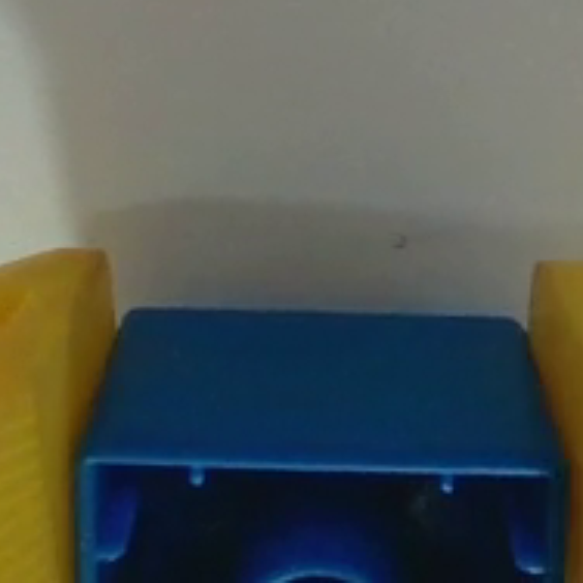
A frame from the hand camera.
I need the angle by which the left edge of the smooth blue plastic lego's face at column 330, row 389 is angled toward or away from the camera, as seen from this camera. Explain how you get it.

Normal (right, down, forward): x=0.02, y=-0.88, z=-0.48
Result: 3° toward.

